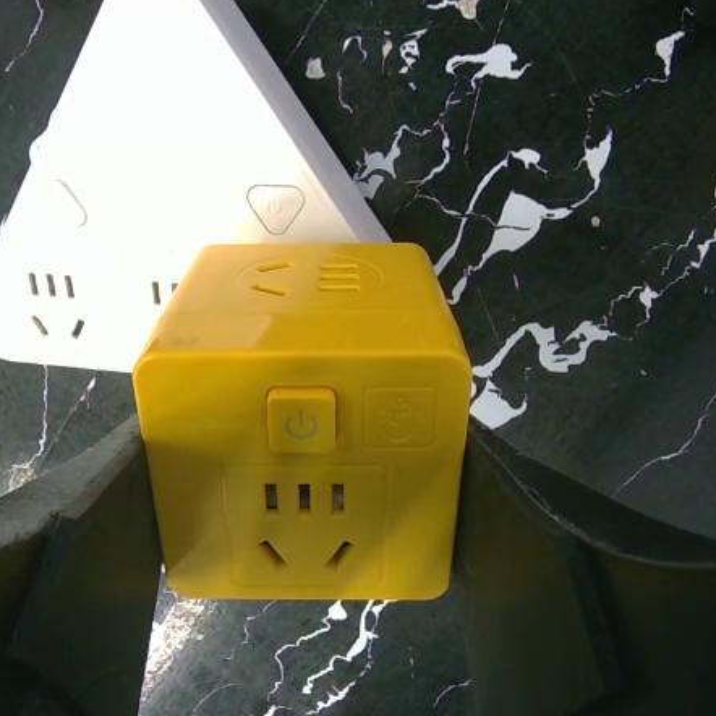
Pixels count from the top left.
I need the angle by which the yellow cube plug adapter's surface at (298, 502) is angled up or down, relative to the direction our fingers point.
26 degrees up
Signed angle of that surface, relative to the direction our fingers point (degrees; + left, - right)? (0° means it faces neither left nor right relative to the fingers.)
2
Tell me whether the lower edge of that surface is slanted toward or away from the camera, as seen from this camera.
away from the camera
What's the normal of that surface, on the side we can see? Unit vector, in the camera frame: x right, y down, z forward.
(0.03, 0.44, -0.90)
